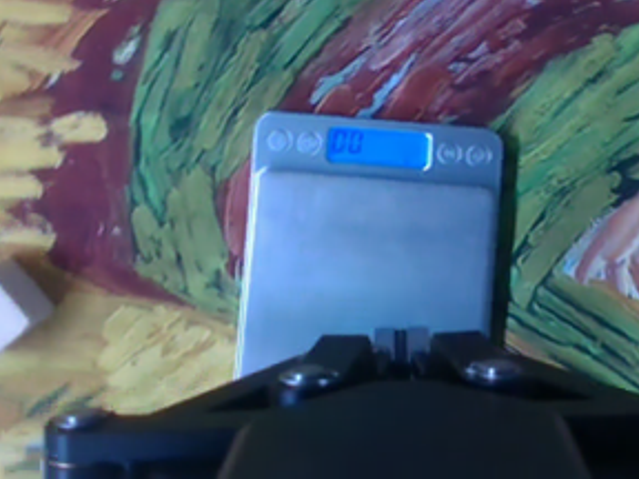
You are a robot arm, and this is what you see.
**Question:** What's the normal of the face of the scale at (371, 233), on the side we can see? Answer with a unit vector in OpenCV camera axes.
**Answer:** (-0.08, 0.10, -0.99)

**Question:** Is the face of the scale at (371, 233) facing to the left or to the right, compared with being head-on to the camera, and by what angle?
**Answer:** 2° to the left

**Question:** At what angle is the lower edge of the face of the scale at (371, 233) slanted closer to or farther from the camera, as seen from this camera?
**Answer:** 5° farther from the camera

